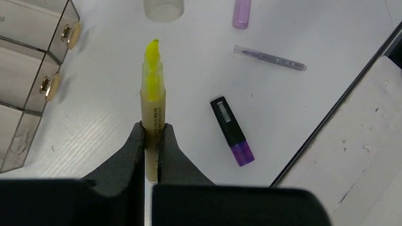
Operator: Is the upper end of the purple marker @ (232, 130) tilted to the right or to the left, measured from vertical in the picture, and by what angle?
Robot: 25° left
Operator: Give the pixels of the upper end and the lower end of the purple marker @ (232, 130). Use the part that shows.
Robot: (216, 98) and (247, 164)
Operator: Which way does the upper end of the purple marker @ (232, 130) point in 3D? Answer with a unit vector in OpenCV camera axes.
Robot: (-0.42, -0.91, 0.04)
